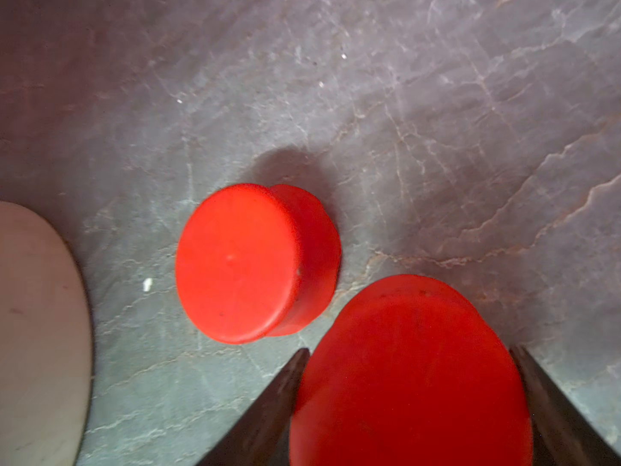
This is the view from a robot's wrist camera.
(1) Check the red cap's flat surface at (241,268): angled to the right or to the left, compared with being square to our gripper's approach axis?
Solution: left
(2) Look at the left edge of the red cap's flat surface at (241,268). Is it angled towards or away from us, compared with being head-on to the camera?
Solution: away
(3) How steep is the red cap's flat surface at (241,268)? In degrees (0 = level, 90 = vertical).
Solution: 1°
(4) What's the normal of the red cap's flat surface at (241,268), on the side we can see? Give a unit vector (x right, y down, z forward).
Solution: (-0.50, -0.03, -0.86)
